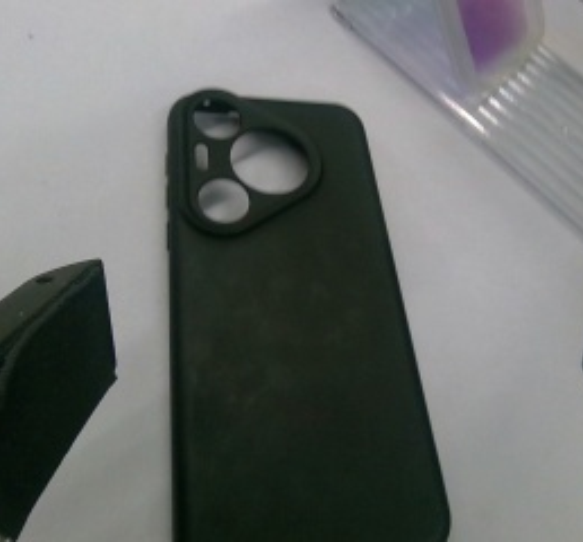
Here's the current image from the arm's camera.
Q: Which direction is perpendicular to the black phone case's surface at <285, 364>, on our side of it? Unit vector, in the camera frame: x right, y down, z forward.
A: [0.20, -0.42, -0.88]
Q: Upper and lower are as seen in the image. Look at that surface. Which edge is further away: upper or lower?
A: the upper edge
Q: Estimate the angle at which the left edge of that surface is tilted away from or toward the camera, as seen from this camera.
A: toward the camera by 11 deg
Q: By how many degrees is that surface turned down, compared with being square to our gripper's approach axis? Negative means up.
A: -44
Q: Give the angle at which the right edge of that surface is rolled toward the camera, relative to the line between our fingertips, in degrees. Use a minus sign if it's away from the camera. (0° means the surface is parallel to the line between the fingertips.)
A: -12
